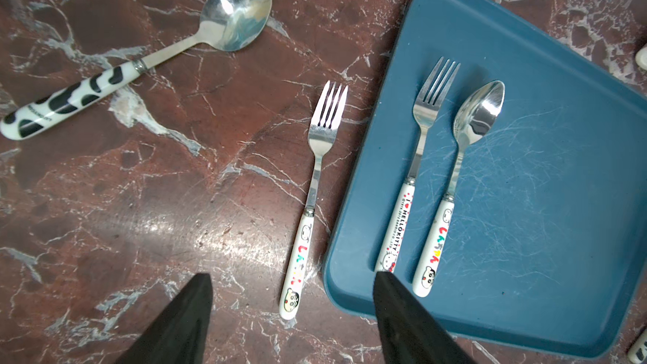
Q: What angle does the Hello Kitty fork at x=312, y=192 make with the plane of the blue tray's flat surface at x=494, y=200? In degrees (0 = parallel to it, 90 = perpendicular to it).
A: 5 degrees
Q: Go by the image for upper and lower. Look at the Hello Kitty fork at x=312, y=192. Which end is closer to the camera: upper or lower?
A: The upper end
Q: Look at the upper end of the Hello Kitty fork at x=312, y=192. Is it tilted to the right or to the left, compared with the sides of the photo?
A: To the right
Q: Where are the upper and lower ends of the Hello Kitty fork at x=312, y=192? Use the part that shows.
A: x=333, y=82 and x=287, y=320
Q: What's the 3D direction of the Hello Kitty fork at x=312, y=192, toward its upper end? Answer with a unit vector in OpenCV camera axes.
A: [0.21, -0.97, -0.09]
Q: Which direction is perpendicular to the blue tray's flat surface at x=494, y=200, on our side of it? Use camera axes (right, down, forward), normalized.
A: [0.32, 0.24, -0.92]
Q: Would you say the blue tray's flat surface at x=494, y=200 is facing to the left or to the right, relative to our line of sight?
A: To the right
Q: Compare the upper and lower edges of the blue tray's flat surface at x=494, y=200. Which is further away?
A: The lower edge
